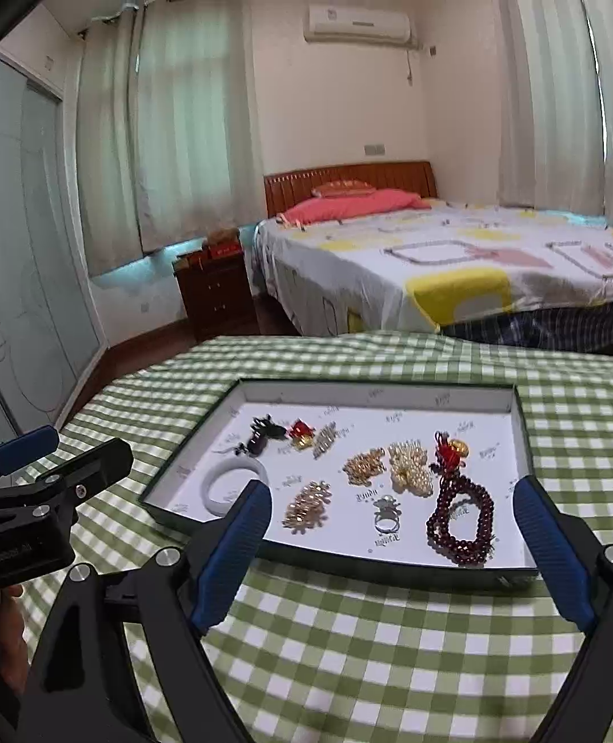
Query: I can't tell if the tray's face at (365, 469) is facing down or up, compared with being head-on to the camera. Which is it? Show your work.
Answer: Normal (right, down, forward): x=-0.21, y=-0.86, z=-0.47
Result: Up.
